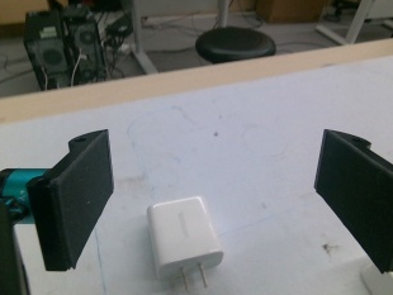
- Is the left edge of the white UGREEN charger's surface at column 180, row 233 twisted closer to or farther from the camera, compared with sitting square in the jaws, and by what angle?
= 2 deg closer
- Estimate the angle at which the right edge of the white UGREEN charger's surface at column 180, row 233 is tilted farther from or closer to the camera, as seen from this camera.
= 1 deg farther
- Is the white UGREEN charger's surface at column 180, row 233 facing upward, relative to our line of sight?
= Yes
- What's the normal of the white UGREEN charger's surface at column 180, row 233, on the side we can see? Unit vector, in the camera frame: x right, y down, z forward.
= [0.06, -0.72, -0.69]
